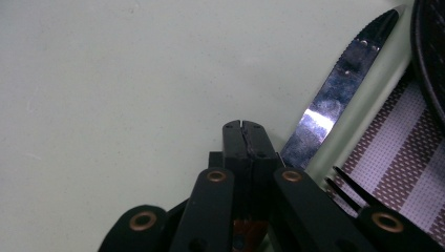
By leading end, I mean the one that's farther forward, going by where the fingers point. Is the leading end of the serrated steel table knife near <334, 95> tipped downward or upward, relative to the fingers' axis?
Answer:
upward
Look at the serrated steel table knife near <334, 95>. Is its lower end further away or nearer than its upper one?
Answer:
nearer
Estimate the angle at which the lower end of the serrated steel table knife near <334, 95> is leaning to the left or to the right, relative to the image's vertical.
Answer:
33° to the left
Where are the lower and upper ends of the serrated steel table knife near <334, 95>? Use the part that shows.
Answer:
<290, 164> and <391, 8>
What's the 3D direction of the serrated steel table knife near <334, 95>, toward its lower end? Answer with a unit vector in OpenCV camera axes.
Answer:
x=-0.59, y=0.78, z=-0.19
